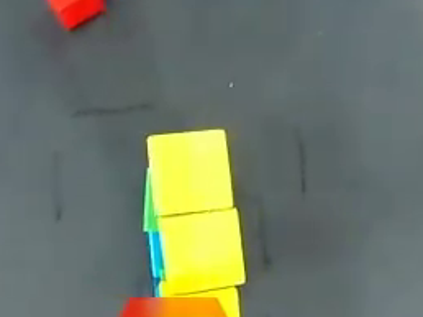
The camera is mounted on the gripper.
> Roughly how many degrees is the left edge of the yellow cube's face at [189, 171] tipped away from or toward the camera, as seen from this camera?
Toward by 6 deg.
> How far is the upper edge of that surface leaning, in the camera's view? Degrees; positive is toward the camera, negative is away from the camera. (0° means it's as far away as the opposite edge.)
-5
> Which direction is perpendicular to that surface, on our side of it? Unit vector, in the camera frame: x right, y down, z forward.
x=0.16, y=-0.12, z=-0.98
